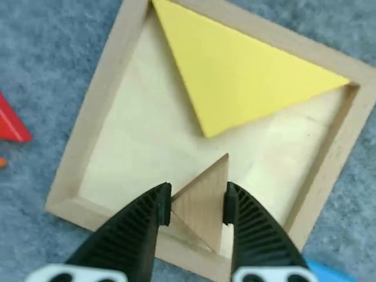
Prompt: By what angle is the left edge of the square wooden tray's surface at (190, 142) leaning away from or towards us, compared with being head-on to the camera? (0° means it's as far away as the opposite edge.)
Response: Away by 3°.

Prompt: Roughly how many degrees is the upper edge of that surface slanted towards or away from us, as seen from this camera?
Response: Towards by 6°.

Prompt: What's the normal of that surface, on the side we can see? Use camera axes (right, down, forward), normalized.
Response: x=-0.06, y=0.09, z=-0.99

